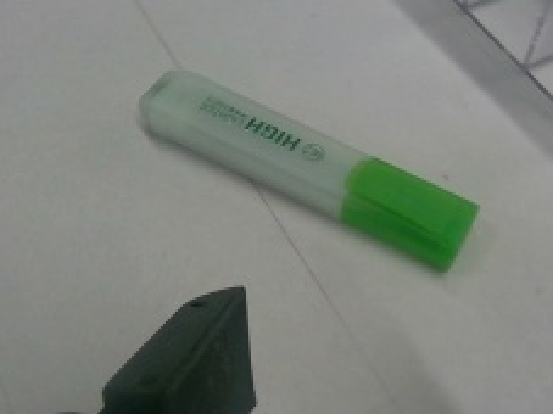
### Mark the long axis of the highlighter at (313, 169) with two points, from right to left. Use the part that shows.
(462, 243) and (145, 86)

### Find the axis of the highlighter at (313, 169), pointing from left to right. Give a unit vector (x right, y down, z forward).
x=0.83, y=0.42, z=-0.37

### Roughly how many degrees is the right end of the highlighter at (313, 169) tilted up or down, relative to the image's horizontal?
26° down

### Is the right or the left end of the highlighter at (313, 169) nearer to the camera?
right

